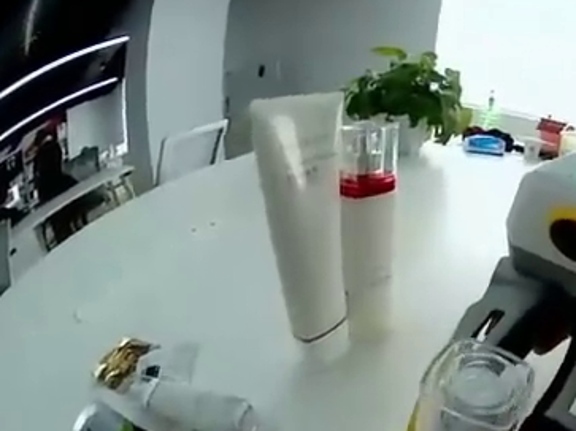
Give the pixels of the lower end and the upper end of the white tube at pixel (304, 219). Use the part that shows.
(328, 345) and (292, 93)
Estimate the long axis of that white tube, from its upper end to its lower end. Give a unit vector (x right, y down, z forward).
x=0.18, y=0.94, z=0.30
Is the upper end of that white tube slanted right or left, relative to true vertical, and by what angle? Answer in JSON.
{"direction": "left", "degrees": 3}
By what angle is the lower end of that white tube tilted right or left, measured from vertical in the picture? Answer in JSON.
{"direction": "right", "degrees": 8}
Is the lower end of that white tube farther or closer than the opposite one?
Farther.
